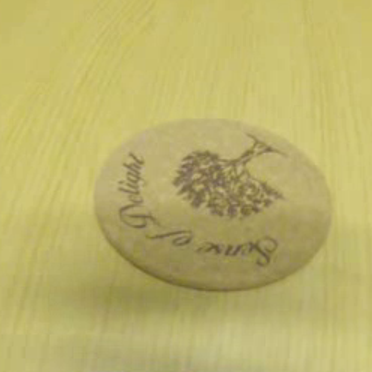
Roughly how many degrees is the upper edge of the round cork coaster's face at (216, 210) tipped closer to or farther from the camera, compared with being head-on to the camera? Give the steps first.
Normal (right, down, forward): x=0.05, y=-0.65, z=-0.76
Result: 37° farther

